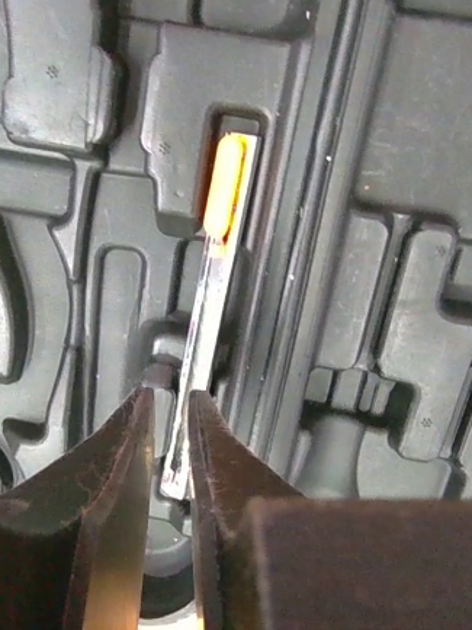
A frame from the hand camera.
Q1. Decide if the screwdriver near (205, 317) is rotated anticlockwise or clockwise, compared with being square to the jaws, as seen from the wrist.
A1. clockwise

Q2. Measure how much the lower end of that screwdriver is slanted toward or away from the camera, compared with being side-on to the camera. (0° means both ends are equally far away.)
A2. away by 21°

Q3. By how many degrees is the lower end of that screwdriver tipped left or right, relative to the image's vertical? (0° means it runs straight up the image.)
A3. left by 12°

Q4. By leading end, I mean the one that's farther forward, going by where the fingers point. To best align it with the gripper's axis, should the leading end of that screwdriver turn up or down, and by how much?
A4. turn it down by 62°

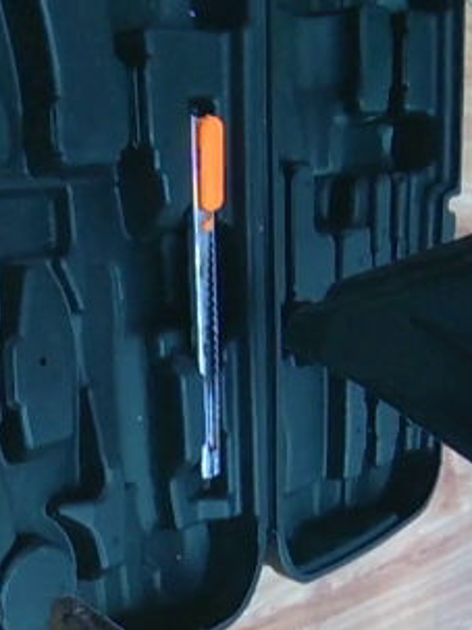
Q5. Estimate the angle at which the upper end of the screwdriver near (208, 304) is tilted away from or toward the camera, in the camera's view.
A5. toward by 8°

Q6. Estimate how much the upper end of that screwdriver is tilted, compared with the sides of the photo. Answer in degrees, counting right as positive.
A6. -2

